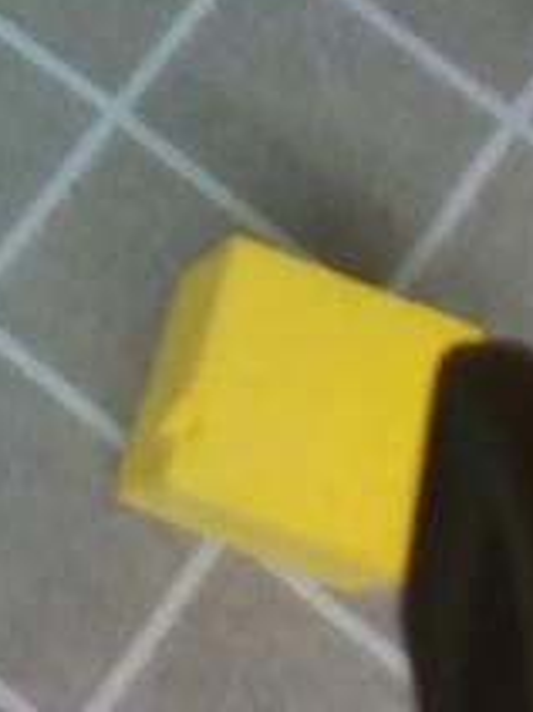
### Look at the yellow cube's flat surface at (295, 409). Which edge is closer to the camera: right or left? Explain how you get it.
Normal (right, down, forward): [0.28, -0.11, -0.95]
Result: Left

